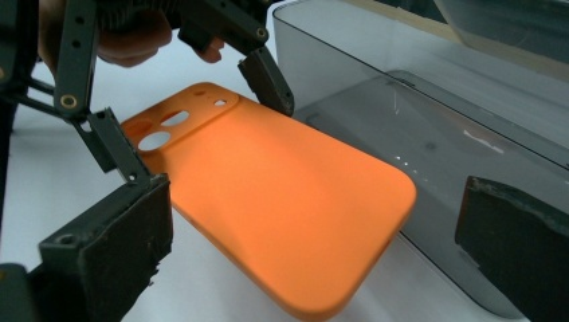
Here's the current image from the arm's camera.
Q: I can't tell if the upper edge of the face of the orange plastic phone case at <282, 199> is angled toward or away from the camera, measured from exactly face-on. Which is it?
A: Away from the camera.
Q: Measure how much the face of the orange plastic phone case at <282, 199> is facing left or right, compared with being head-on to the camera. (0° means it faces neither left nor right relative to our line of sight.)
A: Left by 5 degrees.
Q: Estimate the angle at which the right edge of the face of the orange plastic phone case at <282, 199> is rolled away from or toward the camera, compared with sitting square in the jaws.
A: Toward the camera by 4 degrees.
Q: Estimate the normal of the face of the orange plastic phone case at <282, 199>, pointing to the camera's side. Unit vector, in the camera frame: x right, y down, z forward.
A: [-0.06, -0.71, -0.70]
